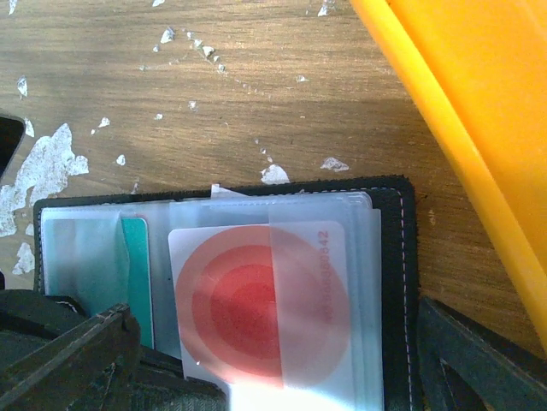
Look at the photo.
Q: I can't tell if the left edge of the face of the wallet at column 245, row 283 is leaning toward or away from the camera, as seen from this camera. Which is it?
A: away from the camera
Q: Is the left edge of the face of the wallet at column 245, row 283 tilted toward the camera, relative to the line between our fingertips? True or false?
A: false
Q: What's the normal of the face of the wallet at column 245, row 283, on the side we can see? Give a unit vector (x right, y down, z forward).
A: (-0.37, 0.05, -0.93)
